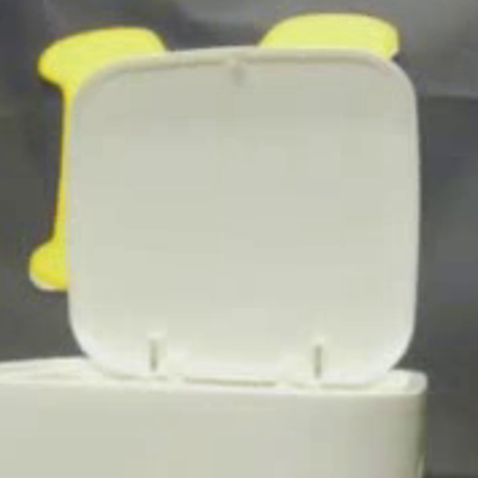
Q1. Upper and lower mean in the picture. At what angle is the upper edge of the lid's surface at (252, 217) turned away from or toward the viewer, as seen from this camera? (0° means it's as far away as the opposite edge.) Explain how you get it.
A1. Normal (right, down, forward): x=-0.23, y=-0.04, z=-0.97
Result: 4 deg away

